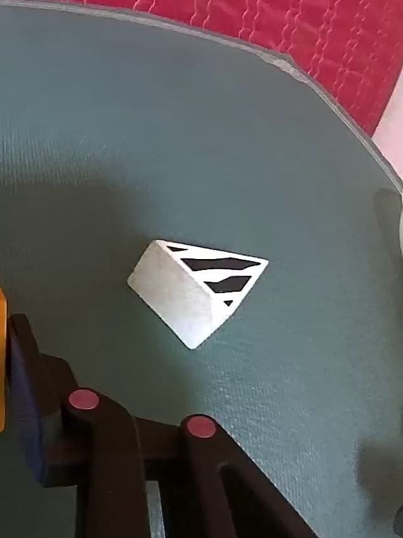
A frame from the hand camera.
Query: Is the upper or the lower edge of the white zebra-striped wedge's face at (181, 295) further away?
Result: The lower edge.
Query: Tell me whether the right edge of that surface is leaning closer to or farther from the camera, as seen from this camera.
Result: Closer to the camera.
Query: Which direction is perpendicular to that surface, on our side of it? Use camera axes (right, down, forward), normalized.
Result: (-0.47, 0.46, -0.75)
